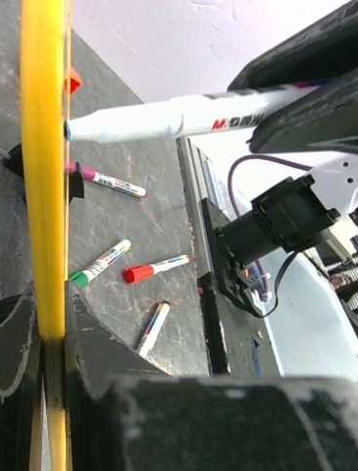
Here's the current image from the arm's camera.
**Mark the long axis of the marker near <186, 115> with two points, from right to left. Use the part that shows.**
<332, 92> and <64, 135>

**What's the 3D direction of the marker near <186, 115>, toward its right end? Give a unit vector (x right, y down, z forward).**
x=0.87, y=-0.20, z=0.44

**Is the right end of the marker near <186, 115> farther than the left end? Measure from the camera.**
Yep.

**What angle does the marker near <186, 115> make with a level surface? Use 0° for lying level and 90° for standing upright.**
40 degrees.

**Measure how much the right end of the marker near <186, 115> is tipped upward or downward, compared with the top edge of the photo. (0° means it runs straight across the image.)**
9 degrees up.

